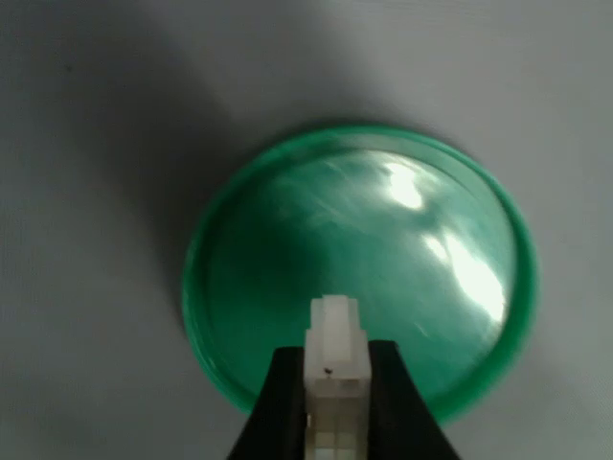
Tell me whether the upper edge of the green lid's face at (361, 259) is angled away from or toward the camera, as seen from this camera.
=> toward
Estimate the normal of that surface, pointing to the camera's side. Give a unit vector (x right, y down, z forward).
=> (-0.01, 0.38, -0.93)
